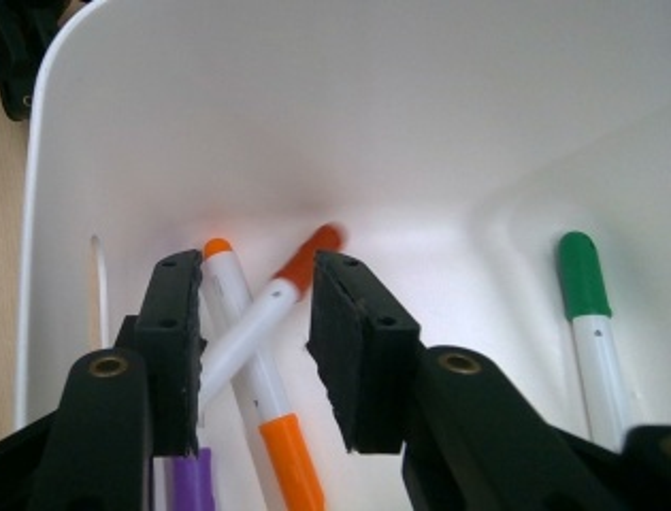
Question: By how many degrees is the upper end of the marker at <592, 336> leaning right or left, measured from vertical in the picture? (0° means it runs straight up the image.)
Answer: 11° left

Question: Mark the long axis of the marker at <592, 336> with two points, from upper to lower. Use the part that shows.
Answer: <573, 232> and <614, 450>

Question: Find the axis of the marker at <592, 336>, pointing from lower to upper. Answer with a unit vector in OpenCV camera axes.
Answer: x=-0.03, y=-0.96, z=0.28

